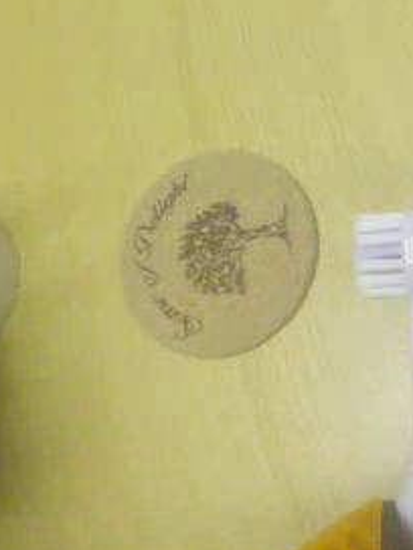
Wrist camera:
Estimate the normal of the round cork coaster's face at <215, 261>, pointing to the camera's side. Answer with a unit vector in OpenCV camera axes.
[-0.47, -0.22, -0.86]
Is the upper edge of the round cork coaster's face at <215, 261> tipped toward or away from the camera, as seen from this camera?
away from the camera
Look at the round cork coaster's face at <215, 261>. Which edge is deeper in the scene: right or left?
the left edge
